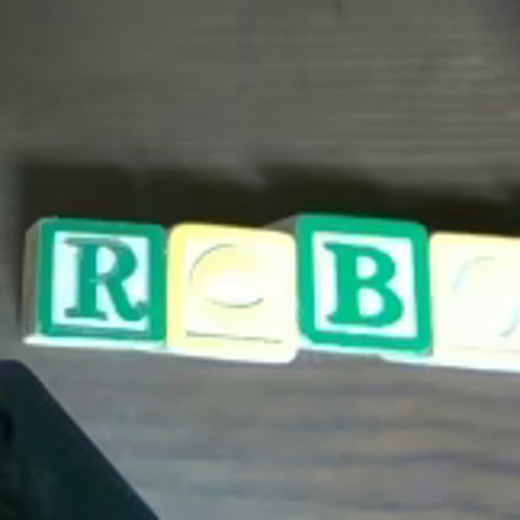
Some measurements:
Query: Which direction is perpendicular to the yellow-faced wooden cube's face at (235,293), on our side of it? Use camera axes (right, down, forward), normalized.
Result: x=0.33, y=-0.10, z=-0.94
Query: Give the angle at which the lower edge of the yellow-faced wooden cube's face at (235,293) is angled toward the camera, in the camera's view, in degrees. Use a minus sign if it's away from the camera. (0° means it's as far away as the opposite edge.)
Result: 4
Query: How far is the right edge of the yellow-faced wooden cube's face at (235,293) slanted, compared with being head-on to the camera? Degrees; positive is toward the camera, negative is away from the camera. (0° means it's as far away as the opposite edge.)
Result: -18
